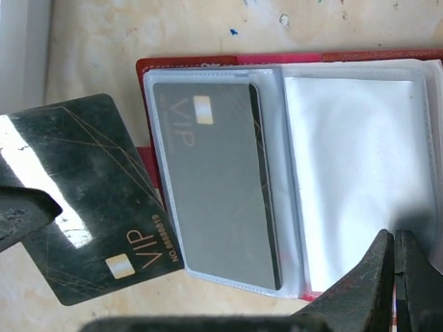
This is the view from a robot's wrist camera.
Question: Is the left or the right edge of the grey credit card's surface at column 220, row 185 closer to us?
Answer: right

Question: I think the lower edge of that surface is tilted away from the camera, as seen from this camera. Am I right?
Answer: yes

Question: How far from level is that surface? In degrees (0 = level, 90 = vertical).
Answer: 2 degrees

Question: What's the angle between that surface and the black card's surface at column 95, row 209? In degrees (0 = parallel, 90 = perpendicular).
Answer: 43 degrees

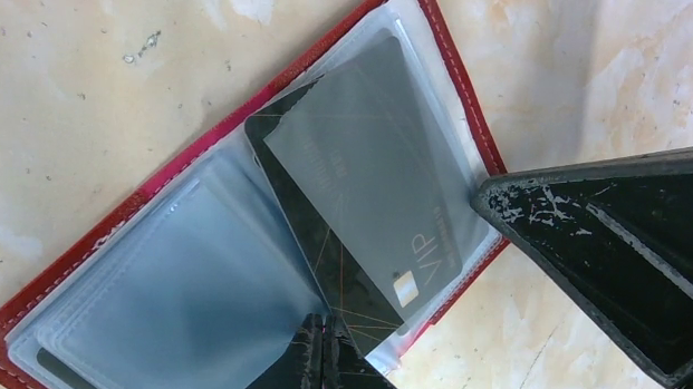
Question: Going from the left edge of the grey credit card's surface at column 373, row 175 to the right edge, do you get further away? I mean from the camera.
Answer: yes

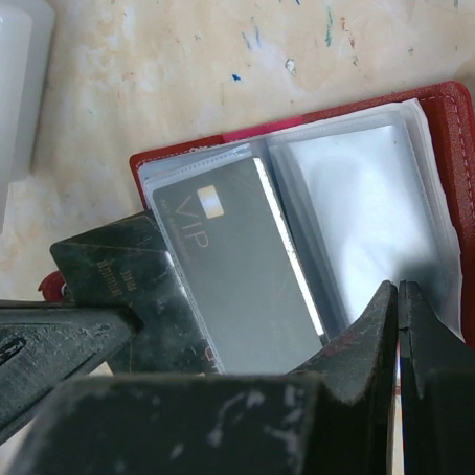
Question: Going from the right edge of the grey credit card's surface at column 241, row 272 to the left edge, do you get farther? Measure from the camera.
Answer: yes

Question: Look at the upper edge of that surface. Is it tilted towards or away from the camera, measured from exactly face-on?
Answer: towards

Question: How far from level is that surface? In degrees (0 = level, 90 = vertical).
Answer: 11 degrees

